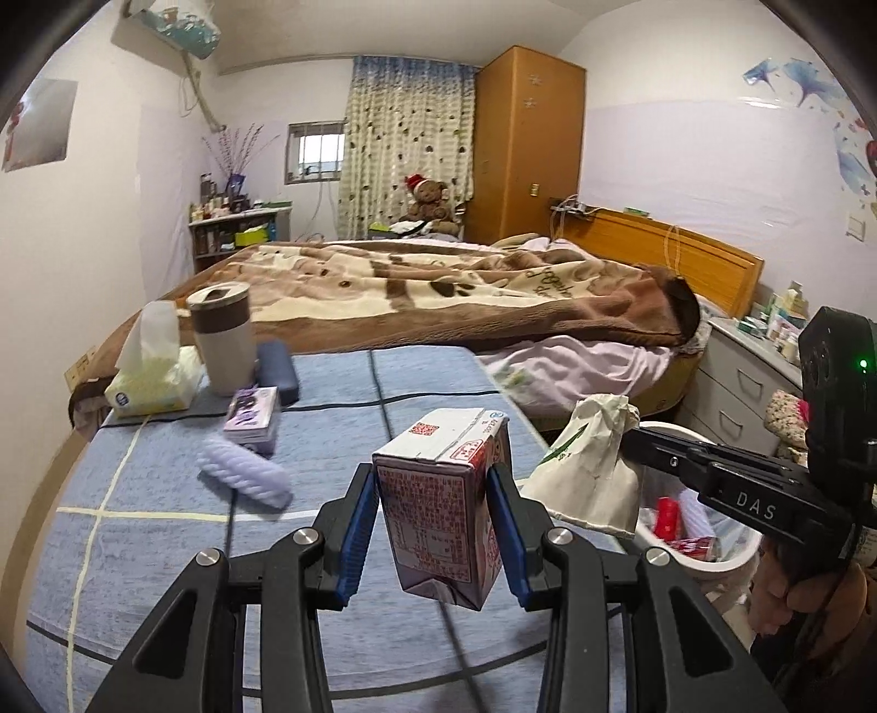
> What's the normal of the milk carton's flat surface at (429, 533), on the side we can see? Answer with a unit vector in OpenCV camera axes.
x=-0.39, y=0.18, z=-0.91
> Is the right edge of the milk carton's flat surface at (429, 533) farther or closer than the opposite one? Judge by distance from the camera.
Closer
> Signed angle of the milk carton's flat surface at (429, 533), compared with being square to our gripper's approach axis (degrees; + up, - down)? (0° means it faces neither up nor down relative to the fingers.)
-1
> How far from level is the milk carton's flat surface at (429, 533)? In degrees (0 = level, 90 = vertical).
77 degrees
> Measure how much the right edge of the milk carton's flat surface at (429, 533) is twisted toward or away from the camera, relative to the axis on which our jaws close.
Toward the camera by 24 degrees
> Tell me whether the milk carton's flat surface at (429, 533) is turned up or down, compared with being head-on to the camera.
Down
